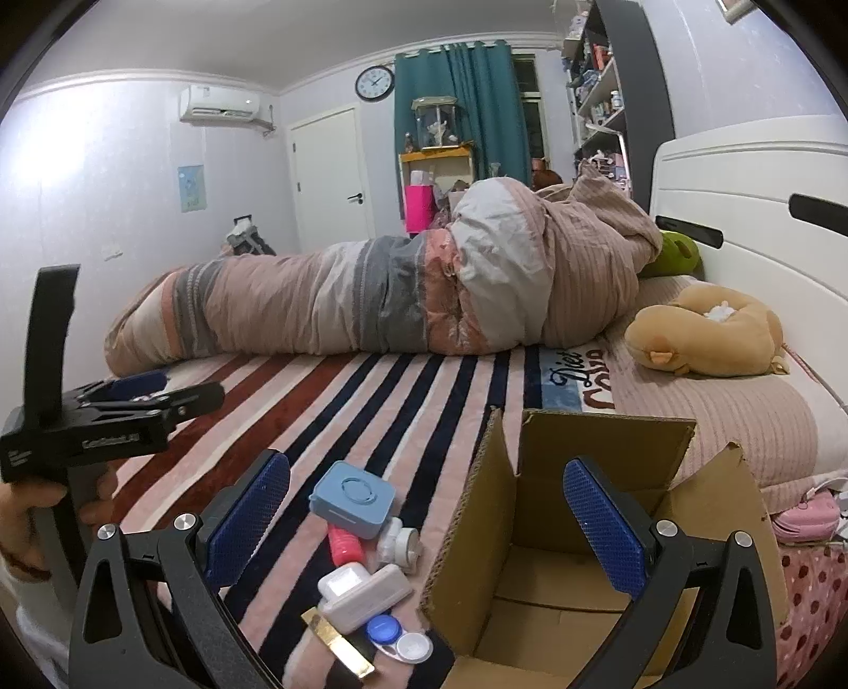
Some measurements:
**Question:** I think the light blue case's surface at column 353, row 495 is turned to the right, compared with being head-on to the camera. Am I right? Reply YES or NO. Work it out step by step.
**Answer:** Normal (right, down, forward): (0.35, -0.90, -0.26)
Result: YES

